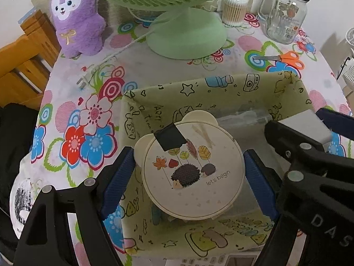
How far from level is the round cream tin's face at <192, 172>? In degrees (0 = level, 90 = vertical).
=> 3°
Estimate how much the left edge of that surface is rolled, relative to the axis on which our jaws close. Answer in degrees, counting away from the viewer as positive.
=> -1
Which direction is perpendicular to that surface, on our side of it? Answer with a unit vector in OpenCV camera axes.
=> [-0.04, -0.28, -0.96]
